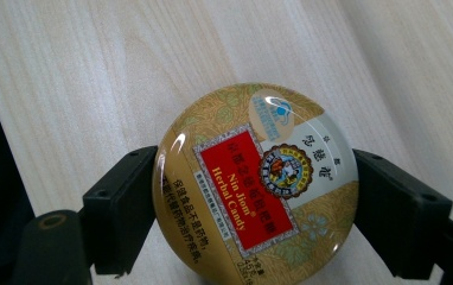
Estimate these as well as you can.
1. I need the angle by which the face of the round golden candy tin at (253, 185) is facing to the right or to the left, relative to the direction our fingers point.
2 degrees to the left
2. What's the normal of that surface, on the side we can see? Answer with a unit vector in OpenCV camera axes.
(-0.02, -0.05, -1.00)
